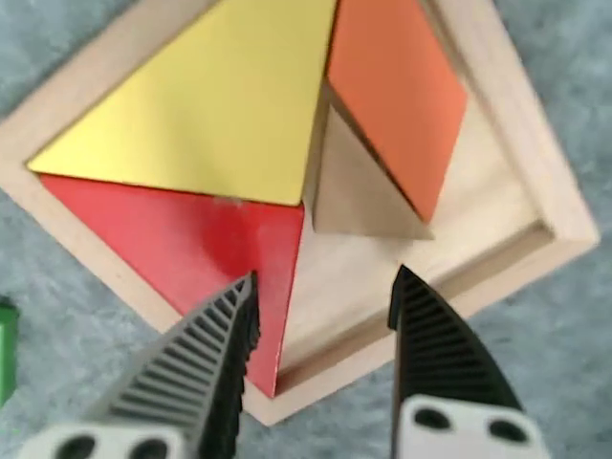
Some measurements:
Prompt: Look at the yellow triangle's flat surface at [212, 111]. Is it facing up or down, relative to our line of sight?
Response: Down.

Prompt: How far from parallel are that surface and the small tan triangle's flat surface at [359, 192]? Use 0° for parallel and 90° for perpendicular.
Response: 3 degrees.

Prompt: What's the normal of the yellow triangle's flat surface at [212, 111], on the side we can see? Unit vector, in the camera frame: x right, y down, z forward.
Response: (-0.01, 0.49, -0.87)

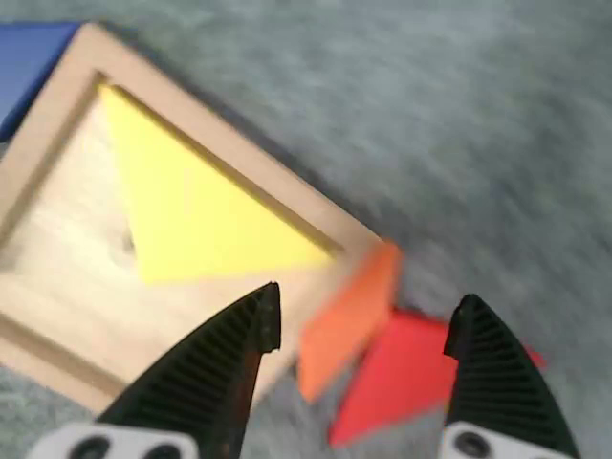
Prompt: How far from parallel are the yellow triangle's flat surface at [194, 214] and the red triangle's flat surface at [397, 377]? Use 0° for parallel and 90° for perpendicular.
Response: 2 degrees.

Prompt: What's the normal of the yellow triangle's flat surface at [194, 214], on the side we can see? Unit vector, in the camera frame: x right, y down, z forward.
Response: (0.05, 0.33, -0.94)

